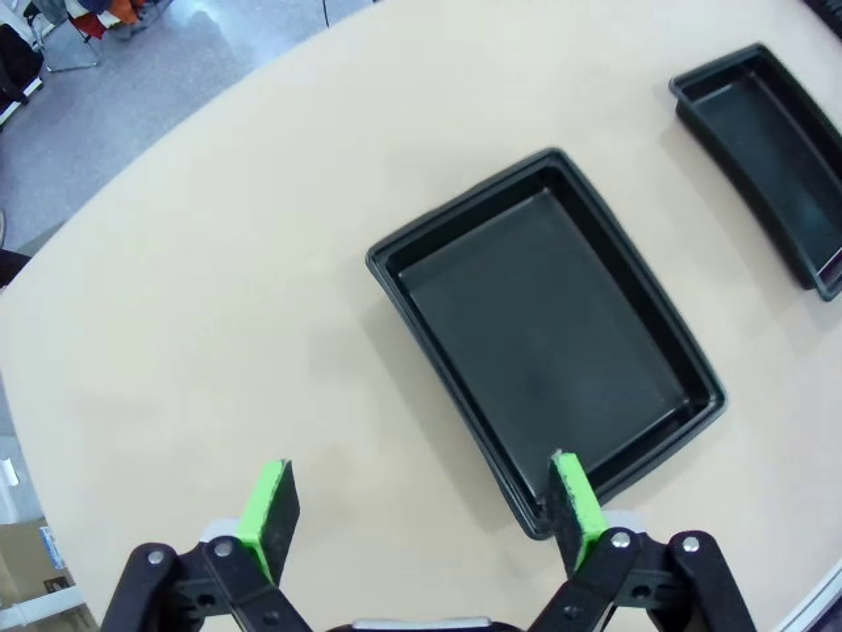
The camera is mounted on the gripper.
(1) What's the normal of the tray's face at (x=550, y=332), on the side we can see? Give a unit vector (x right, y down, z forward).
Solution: (-0.10, -0.19, -0.98)
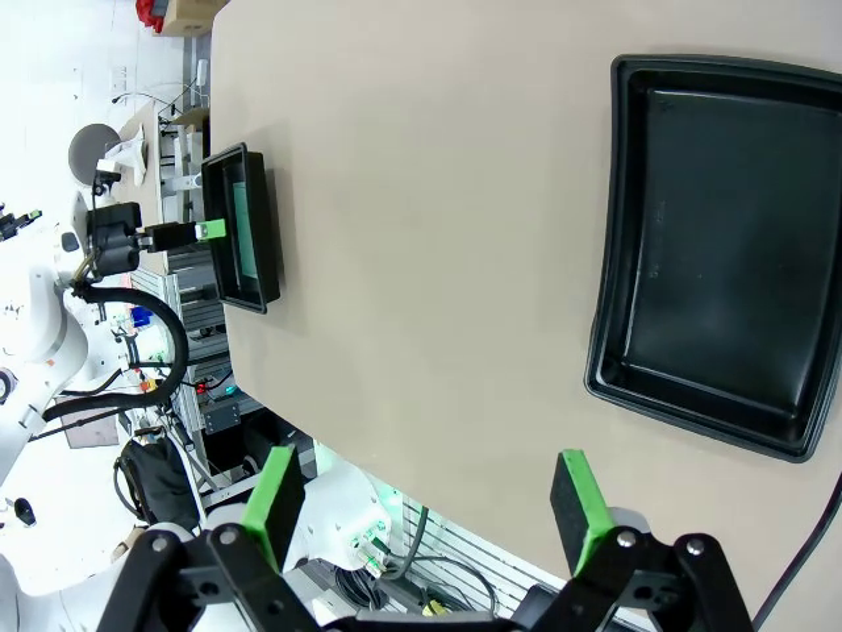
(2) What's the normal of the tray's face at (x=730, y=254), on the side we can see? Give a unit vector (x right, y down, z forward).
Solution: (-0.69, 0.20, -0.70)
